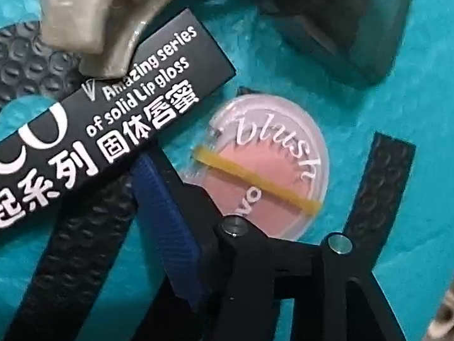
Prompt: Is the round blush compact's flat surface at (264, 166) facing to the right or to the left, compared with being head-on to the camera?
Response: To the right

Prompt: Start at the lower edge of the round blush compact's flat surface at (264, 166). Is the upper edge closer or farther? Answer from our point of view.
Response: Closer

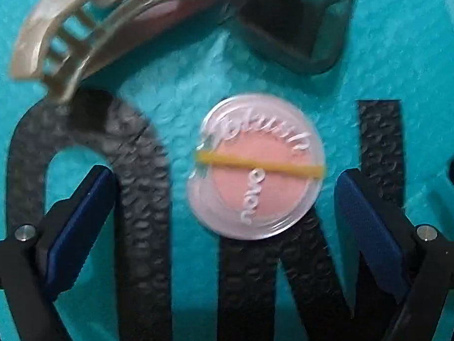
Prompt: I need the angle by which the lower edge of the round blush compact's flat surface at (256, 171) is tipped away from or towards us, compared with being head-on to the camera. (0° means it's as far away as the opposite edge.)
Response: 5° away from us

